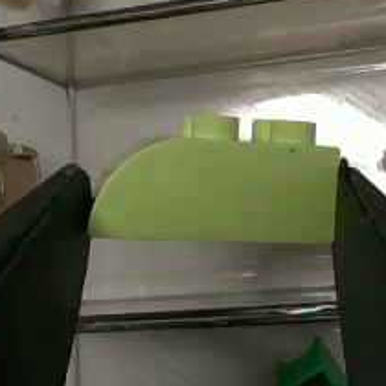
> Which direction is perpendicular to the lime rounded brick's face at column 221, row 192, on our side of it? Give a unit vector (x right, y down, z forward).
x=0.12, y=0.08, z=-0.99
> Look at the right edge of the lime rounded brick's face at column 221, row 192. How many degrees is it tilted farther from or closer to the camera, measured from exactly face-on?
9° farther.
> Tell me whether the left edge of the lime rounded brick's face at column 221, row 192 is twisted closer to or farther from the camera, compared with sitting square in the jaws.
Closer.
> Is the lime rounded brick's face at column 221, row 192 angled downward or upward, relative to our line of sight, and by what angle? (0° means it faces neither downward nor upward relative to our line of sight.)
4° down.
